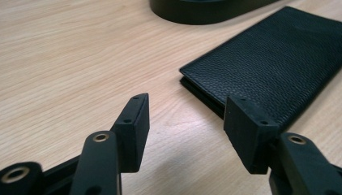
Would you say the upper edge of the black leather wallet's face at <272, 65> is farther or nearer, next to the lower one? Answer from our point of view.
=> farther
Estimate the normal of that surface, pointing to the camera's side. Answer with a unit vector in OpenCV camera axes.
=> x=-0.03, y=-0.62, z=-0.78
